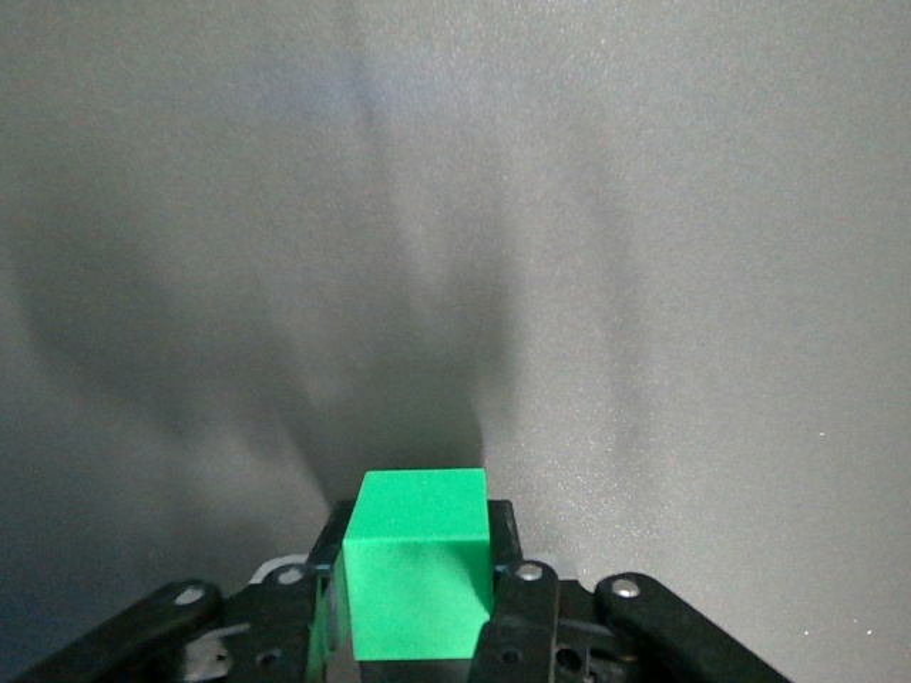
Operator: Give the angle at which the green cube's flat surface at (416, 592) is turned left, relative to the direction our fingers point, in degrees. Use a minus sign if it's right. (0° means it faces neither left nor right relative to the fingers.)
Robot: -1
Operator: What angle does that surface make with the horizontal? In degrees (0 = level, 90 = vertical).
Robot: 2°.
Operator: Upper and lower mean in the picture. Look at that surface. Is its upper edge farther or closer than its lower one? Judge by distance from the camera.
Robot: Closer.
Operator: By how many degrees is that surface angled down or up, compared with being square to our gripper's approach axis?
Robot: Down by 7°.
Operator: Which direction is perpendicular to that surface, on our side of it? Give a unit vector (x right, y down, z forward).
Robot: [0.02, 0.20, -0.98]
